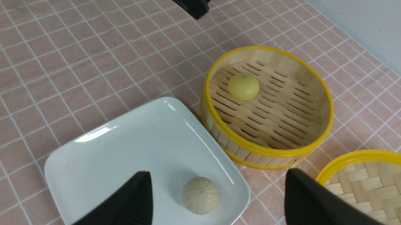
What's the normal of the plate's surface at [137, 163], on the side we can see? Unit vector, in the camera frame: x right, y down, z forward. [0.11, -0.53, -0.84]
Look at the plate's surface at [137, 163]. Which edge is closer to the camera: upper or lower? lower
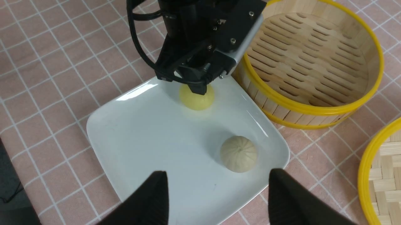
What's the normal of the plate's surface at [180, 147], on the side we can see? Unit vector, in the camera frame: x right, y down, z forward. [0.00, -0.44, -0.90]
